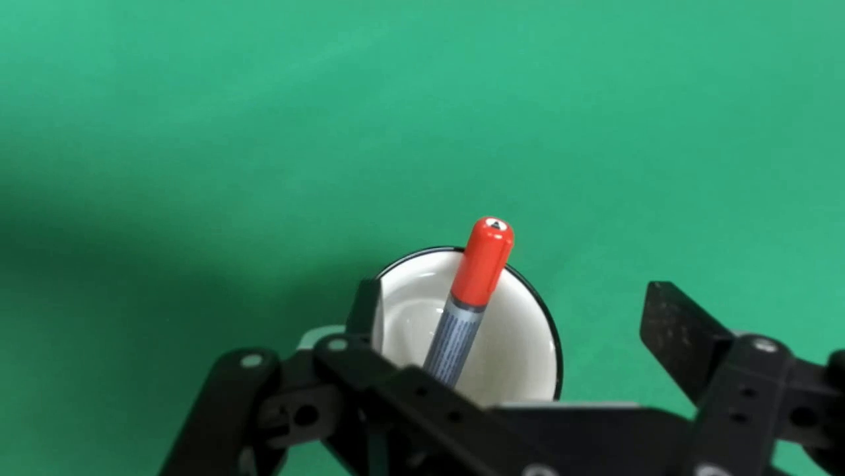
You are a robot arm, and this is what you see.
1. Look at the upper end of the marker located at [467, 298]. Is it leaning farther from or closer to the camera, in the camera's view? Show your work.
Ends: upper [498, 218]; lower [436, 381]
Axis, lower to upper (right, down, forward): [0.27, -0.87, -0.42]
Result: Closer to the camera.
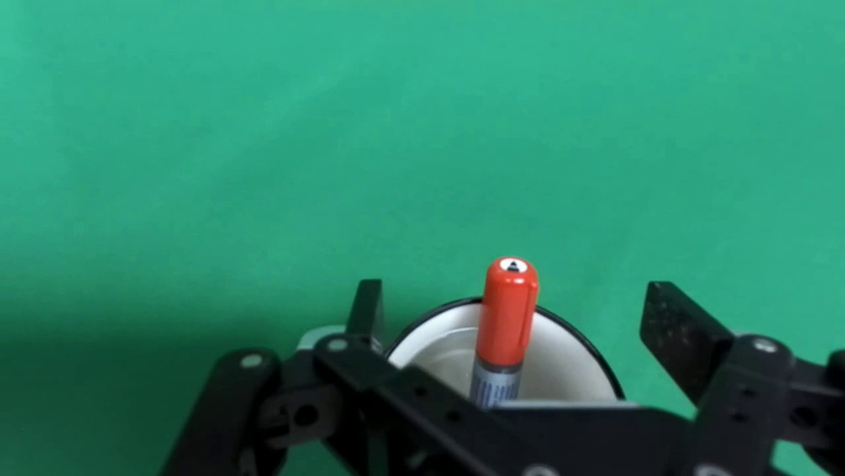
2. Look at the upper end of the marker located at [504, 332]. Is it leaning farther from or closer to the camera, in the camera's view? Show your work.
Ends: upper [517, 258]; lower [490, 410]
Axis, lower to upper (right, down, forward): [0.08, -0.91, -0.40]
Result: Closer to the camera.
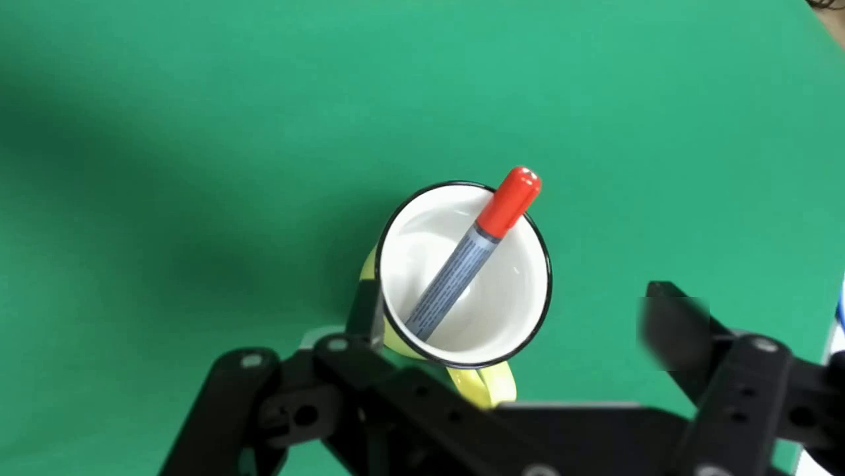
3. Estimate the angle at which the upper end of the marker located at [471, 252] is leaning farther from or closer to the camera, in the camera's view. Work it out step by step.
Ends: upper [531, 170]; lower [413, 333]
Axis, lower to upper (right, down, forward): [0.50, -0.77, -0.40]
Result: 22 deg closer to the camera.
